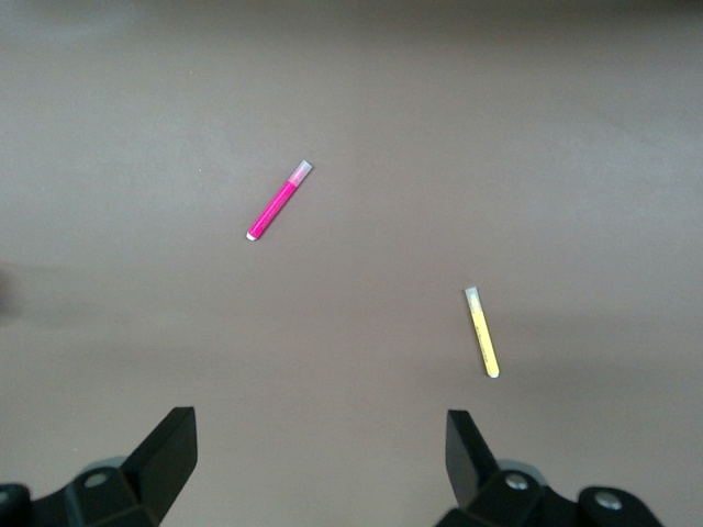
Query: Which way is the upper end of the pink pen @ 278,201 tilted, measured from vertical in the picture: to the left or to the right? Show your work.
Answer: Ends: upper 308,162; lower 249,239
Result: to the right
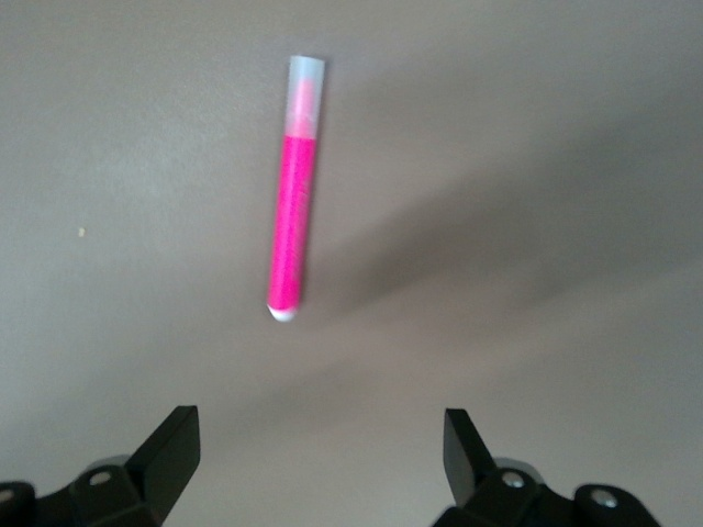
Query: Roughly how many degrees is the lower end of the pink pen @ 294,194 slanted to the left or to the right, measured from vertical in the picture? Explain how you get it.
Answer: Ends: lower 281,321; upper 309,57
Result: 6 deg to the left
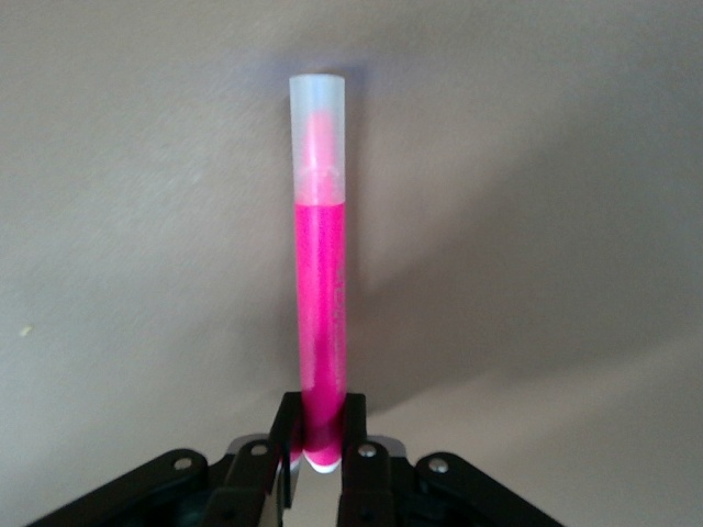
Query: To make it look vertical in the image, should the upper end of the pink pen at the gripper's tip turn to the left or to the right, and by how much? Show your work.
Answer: Ends: upper 316,75; lower 326,471
Result: turn it 1 deg to the right
